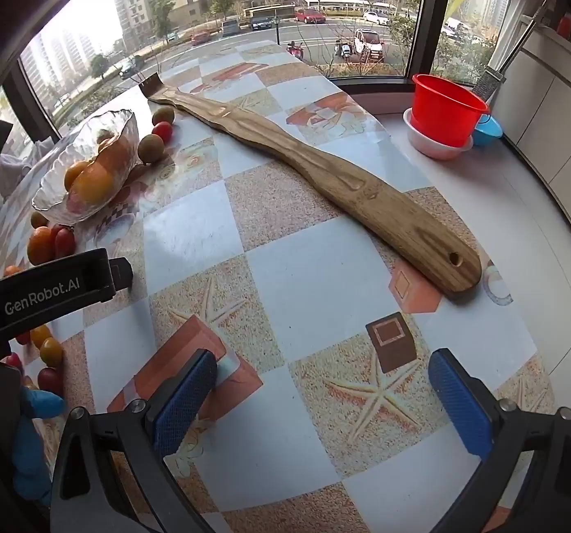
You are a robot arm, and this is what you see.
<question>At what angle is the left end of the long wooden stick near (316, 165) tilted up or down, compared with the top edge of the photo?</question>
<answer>30° up</answer>
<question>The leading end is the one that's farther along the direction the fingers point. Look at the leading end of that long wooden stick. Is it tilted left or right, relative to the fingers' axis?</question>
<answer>left</answer>
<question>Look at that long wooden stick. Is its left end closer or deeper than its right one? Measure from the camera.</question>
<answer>deeper</answer>
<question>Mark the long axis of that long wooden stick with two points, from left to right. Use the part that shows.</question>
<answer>(138, 86) and (477, 283)</answer>
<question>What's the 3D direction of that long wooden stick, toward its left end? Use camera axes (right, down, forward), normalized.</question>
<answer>x=-0.69, y=-0.61, z=0.39</answer>
